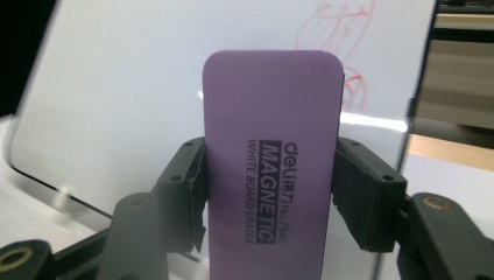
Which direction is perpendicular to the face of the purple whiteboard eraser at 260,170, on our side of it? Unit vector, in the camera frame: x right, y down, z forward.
x=-0.07, y=0.15, z=-0.99

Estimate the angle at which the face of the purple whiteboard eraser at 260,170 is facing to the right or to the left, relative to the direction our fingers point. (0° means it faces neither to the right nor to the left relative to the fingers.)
Left by 5°.

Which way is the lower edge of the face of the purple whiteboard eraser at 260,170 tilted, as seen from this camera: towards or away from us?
Away.

